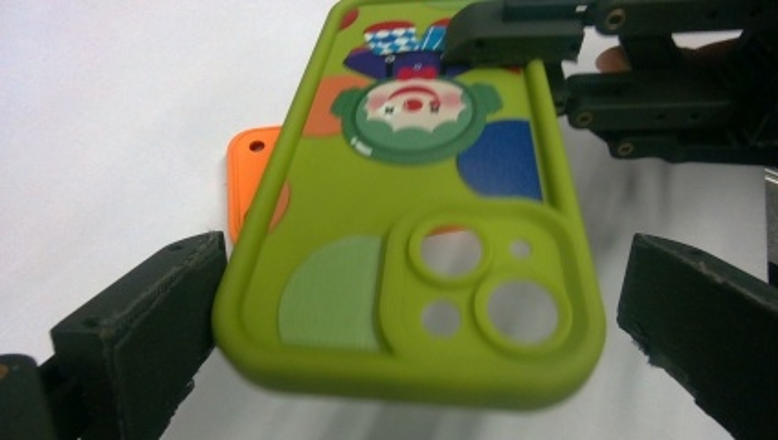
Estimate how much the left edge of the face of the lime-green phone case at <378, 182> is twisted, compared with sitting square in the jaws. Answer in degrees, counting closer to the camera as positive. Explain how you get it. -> Normal (right, down, forward): x=-0.09, y=-0.57, z=-0.81
Line between the fingertips: x=1.00, y=0.00, z=0.00
Result: -5
